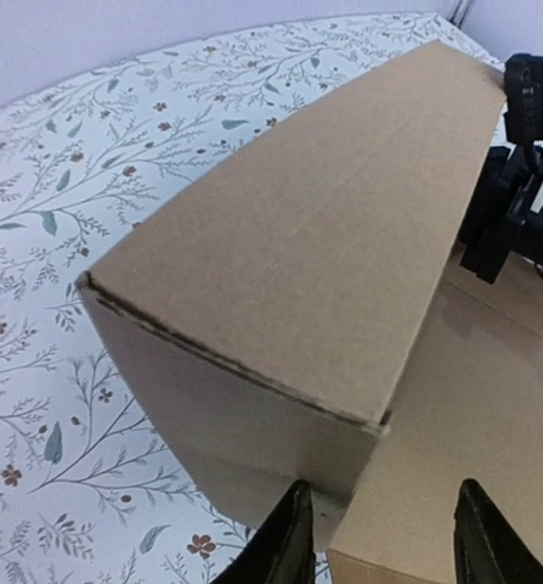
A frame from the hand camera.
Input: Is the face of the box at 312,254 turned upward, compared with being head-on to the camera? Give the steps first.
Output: Normal (right, down, forward): x=0.05, y=-0.64, z=-0.77
Result: yes
